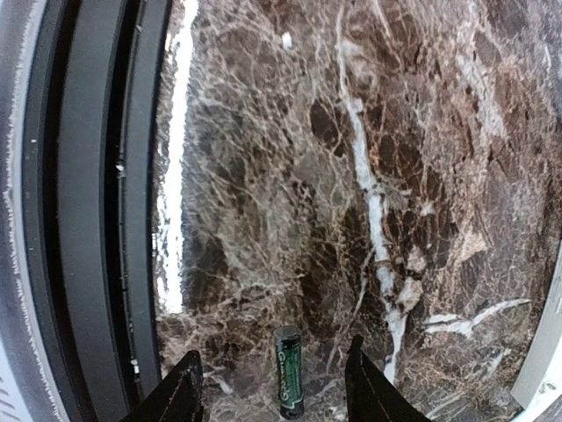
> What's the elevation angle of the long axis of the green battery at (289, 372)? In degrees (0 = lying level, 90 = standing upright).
12°.
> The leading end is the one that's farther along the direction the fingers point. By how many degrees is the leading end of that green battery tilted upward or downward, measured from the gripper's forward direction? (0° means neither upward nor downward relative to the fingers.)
61° upward.
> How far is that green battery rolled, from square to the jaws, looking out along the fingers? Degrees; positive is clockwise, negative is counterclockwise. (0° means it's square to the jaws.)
-2
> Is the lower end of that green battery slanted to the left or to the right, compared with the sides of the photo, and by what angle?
1° to the right.
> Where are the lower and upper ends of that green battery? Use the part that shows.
(290, 419) and (288, 326)
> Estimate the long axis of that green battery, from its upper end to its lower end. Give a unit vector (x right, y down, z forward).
x=0.03, y=1.00, z=-0.07
